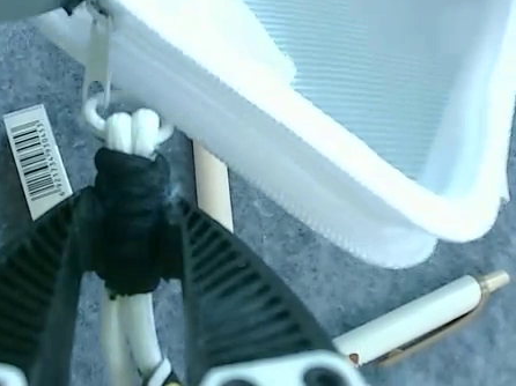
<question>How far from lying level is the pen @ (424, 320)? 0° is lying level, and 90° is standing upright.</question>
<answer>2°</answer>
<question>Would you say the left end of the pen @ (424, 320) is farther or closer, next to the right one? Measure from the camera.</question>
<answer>Closer</answer>
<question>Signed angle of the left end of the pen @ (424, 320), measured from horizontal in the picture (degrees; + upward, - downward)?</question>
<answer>-28</answer>
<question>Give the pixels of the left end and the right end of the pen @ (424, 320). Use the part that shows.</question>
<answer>(345, 362) and (508, 275)</answer>
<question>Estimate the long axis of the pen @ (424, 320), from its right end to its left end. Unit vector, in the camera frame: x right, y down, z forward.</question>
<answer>x=-0.87, y=0.39, z=-0.30</answer>
